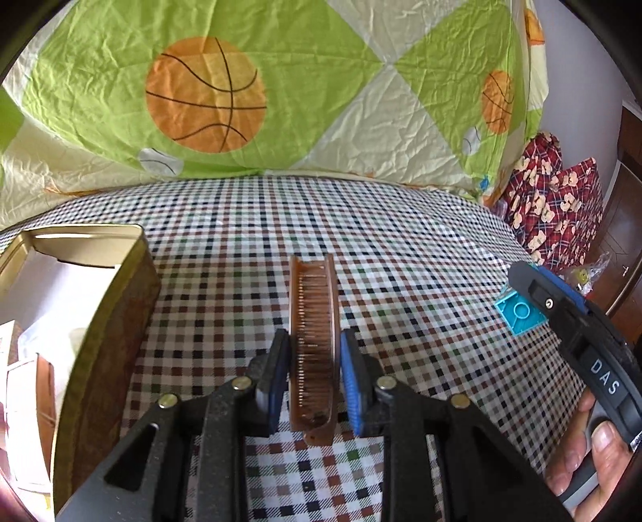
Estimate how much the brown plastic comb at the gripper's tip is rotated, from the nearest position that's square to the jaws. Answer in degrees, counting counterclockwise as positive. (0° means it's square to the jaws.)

2

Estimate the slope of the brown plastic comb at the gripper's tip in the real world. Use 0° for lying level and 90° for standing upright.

28°

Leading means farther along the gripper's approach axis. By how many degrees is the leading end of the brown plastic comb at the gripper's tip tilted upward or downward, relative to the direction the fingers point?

57° upward

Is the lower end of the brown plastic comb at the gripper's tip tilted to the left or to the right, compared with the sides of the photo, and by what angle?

1° to the right

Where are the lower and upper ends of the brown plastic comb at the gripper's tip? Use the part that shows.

(315, 445) and (311, 254)

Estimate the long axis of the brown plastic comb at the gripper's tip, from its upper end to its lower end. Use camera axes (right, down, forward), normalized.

[0.03, 0.93, -0.36]

